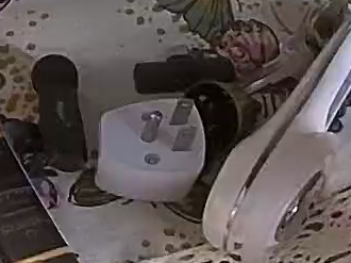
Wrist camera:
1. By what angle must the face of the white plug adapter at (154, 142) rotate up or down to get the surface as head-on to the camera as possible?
turn it down by 27 degrees
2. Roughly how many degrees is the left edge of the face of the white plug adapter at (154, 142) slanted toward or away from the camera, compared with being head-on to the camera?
toward by 8 degrees
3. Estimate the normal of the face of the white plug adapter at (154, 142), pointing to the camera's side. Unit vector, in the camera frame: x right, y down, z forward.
x=0.15, y=-0.47, z=-0.87
